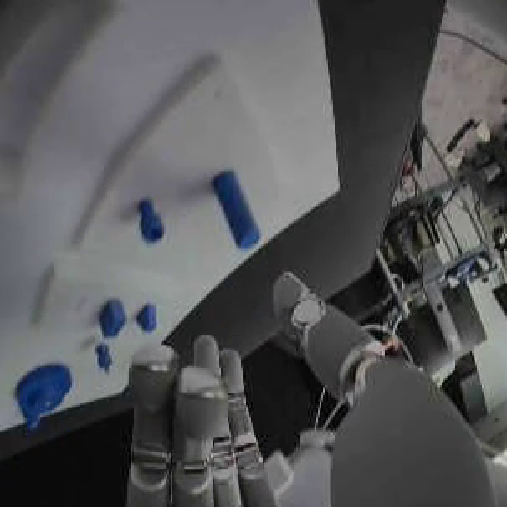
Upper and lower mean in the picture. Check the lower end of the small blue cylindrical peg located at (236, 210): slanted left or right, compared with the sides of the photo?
Right.
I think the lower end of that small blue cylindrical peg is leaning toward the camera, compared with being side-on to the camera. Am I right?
Yes.
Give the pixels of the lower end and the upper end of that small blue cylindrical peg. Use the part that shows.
(251, 246) and (221, 173)
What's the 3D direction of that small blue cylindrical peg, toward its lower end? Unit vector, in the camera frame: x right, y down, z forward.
x=0.40, y=0.80, z=-0.46
